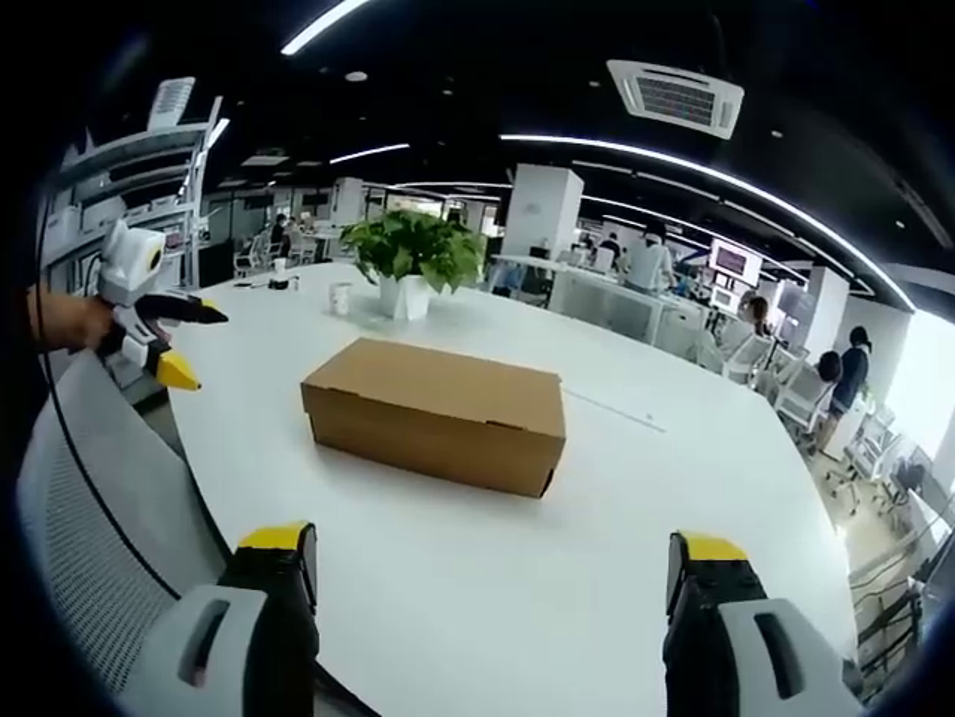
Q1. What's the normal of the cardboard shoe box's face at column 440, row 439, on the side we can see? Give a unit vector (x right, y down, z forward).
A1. x=-0.17, y=0.38, z=-0.91

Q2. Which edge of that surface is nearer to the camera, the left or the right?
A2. Right.

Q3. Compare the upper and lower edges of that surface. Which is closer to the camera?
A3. Upper.

